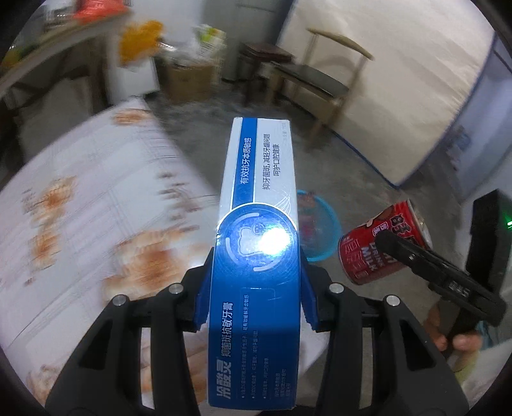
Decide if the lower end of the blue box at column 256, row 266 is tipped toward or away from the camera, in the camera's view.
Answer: toward
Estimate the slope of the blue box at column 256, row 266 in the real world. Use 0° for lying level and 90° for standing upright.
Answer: 5°
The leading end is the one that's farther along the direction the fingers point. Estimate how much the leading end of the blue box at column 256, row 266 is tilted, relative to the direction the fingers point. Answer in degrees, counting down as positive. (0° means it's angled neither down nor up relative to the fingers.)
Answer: -47
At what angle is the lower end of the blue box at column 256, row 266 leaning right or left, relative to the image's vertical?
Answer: 1° left
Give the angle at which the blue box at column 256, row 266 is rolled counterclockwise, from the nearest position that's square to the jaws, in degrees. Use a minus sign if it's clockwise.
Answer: -1
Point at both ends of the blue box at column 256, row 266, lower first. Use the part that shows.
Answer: column 254, row 410 and column 257, row 117
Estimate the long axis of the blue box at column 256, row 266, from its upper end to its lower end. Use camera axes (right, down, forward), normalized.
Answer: (-0.01, 0.89, -0.45)
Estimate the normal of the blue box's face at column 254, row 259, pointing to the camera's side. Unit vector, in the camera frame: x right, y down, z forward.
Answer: (0.01, -0.45, -0.89)
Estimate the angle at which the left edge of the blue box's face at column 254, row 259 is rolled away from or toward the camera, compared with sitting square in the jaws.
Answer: 0°
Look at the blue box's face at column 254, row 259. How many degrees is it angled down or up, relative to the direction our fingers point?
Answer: 43° up
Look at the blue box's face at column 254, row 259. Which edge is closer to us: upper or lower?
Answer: lower
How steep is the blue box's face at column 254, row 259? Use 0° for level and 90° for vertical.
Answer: 12°
